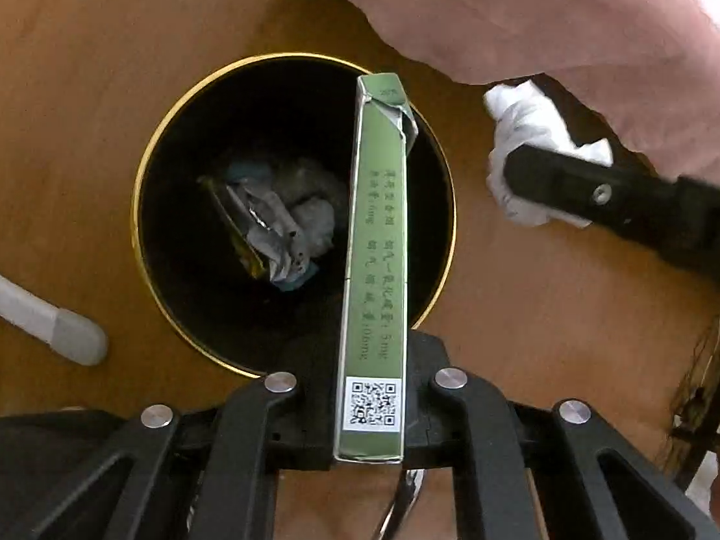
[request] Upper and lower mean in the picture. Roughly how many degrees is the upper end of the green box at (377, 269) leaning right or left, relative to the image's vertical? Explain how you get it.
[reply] Ends: upper (382, 73); lower (369, 464)
Result: 2° right
